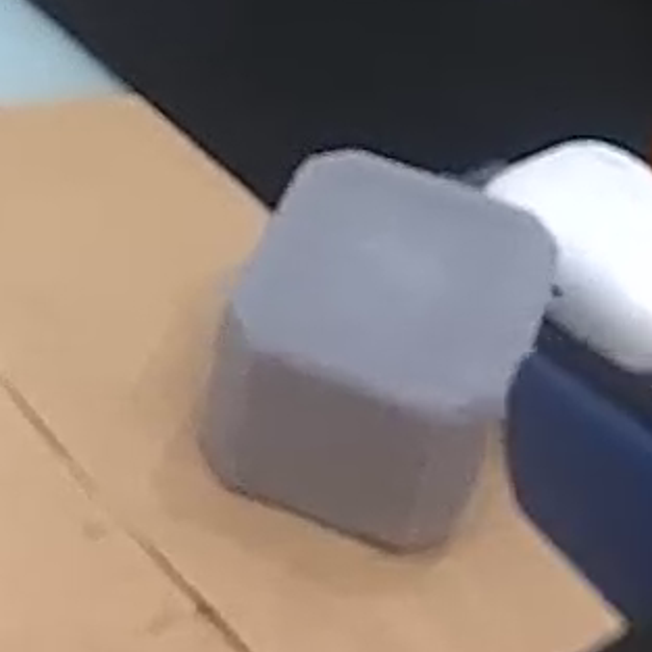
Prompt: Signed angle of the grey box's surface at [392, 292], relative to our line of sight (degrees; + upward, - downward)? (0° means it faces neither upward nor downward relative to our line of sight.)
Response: 44

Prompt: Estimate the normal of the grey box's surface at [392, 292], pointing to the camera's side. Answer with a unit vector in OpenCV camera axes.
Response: (0.15, -0.67, -0.73)

